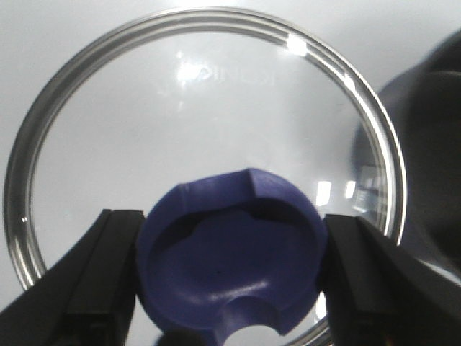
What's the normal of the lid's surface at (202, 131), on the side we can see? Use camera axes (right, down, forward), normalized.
[0.03, -0.03, -1.00]
